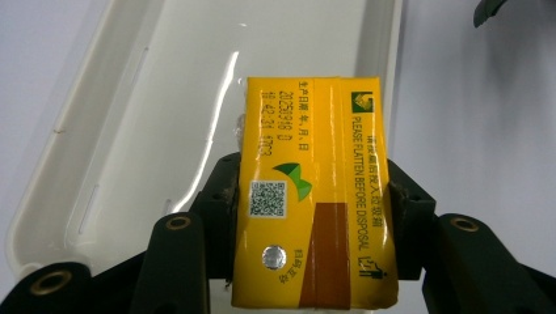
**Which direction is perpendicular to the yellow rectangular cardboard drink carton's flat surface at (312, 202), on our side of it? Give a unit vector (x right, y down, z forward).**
[-0.03, -0.31, -0.95]

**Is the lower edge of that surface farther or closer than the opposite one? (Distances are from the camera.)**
Closer.

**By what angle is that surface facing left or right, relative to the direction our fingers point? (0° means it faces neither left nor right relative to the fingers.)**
2° left.

